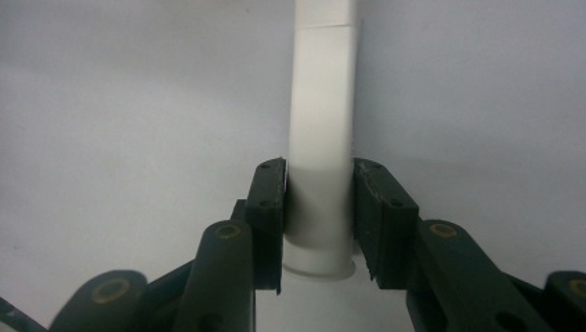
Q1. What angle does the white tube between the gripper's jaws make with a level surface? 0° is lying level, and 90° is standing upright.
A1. 1 deg

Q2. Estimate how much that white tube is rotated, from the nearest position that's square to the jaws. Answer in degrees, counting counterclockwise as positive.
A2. -3

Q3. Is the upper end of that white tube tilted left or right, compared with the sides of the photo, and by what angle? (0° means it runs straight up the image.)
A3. Right by 3 deg

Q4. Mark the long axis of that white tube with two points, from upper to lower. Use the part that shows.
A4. (x=327, y=0) and (x=311, y=278)

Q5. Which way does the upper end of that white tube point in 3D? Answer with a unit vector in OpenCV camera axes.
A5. x=0.05, y=-0.99, z=-0.09

